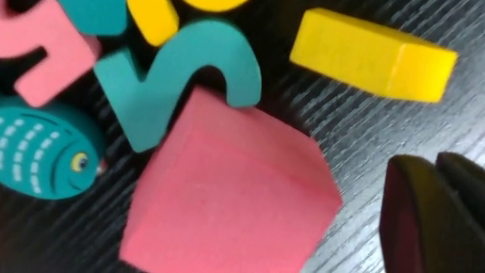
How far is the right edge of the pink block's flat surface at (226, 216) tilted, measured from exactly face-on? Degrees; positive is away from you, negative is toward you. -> 1
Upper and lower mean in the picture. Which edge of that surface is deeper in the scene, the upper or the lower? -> Lower
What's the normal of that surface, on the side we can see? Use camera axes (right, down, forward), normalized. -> x=0.04, y=0.31, z=-0.95
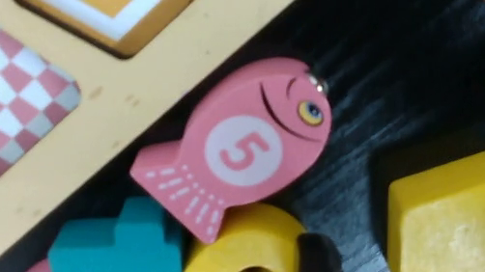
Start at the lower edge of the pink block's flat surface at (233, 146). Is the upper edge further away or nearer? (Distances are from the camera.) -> Nearer
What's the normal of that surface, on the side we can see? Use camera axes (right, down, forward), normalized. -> x=-0.05, y=0.38, z=-0.92
